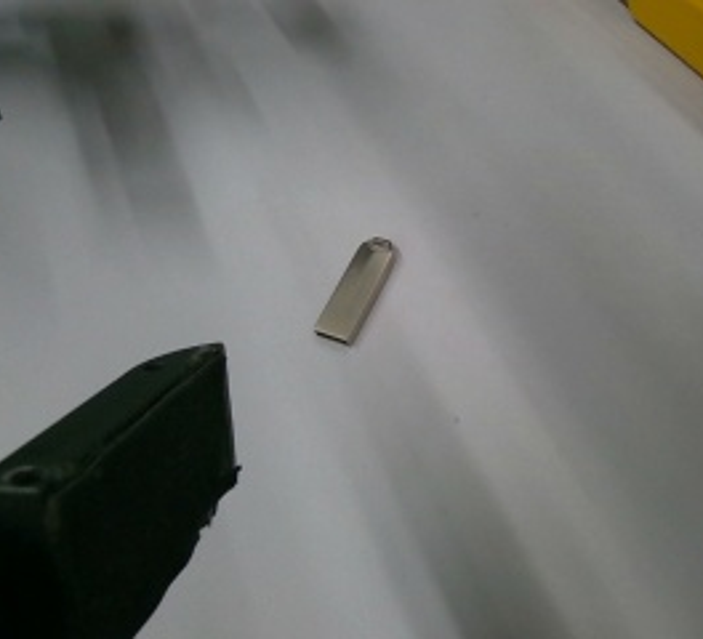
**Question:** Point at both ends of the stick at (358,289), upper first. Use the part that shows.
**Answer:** (386,238) and (330,340)

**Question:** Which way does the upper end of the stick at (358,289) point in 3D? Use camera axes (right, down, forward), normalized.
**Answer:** x=0.44, y=-0.84, z=0.33

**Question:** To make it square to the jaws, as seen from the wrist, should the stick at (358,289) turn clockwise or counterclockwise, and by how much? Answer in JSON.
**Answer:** {"turn": "counterclockwise", "degrees": 29}

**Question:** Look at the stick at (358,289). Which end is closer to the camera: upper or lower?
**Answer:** the lower end

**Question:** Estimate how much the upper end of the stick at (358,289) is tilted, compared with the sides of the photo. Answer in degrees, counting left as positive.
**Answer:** -28

